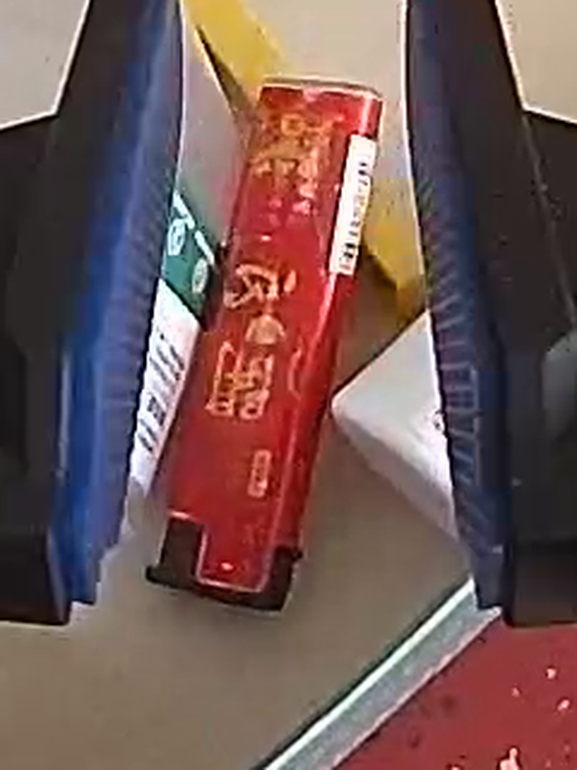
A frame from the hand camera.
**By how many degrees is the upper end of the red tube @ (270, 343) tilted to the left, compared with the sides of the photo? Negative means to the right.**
-12

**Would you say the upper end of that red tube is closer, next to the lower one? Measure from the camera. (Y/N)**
N

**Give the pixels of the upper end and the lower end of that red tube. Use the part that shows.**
(323, 80) and (216, 603)

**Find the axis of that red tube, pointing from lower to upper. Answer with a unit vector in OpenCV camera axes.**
[0.19, -0.97, 0.13]

